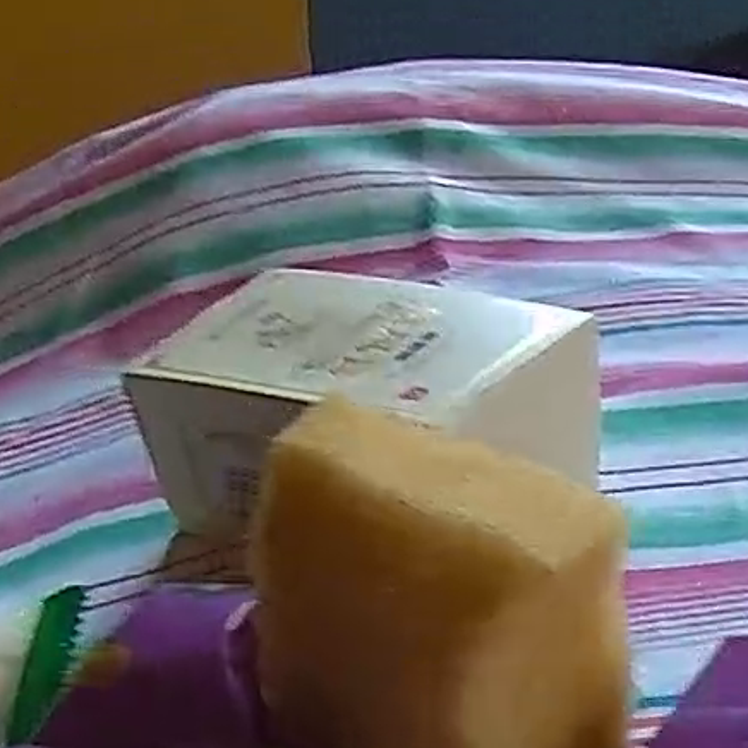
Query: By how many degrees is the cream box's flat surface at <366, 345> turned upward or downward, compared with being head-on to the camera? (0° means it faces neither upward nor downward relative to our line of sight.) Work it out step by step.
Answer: Normal (right, down, forward): (-0.20, -0.84, -0.50)
Result: upward by 61°
